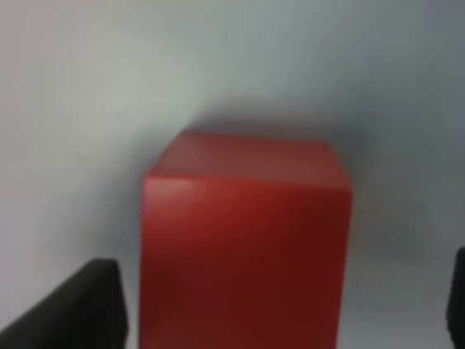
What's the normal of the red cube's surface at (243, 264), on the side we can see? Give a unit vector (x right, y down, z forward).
x=-0.03, y=0.25, z=-0.97

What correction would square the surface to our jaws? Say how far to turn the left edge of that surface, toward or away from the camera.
turn it 1 deg away from the camera

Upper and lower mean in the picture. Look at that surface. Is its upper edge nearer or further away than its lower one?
nearer

